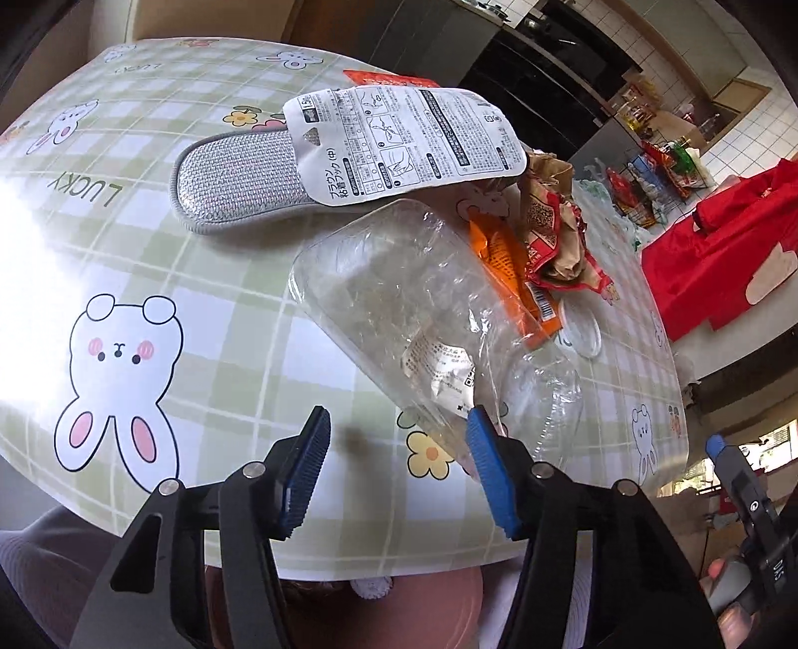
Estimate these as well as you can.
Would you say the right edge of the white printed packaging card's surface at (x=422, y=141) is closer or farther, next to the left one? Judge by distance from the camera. Farther.
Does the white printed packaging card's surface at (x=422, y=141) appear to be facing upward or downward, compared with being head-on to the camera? Up.
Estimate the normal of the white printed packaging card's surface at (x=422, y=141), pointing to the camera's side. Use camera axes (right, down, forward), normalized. (0.13, -0.07, -0.99)
